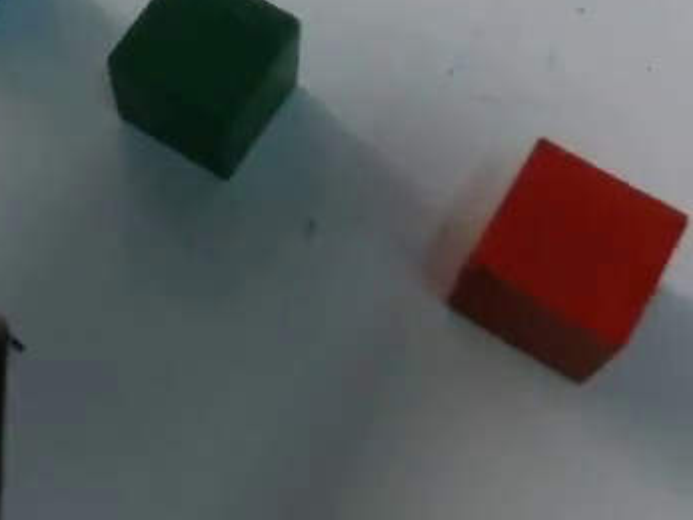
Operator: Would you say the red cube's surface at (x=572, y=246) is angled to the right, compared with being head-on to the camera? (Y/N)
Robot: Y
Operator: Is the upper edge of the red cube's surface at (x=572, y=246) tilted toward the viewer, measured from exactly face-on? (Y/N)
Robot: N
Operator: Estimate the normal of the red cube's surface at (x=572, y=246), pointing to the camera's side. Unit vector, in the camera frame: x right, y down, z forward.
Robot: x=0.08, y=-0.31, z=-0.95
